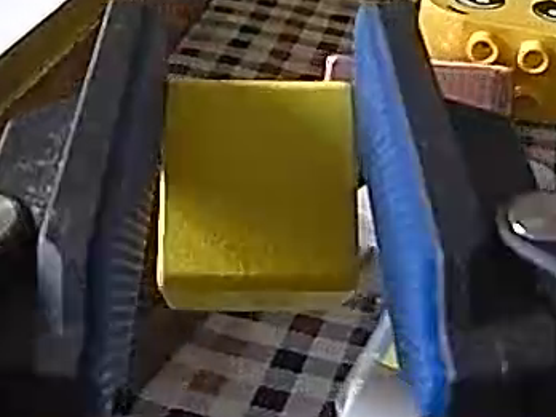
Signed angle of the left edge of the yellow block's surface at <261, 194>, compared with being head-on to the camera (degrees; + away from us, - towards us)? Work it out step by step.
Normal (right, down, forward): x=0.02, y=-0.12, z=-0.99
Result: 0
